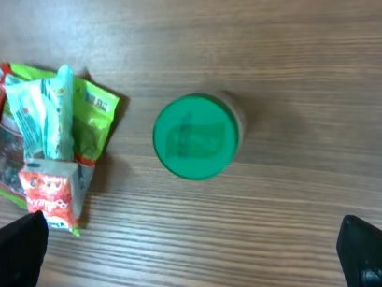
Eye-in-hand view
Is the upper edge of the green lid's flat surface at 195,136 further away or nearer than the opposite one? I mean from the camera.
nearer

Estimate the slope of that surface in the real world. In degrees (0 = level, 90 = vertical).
0 deg

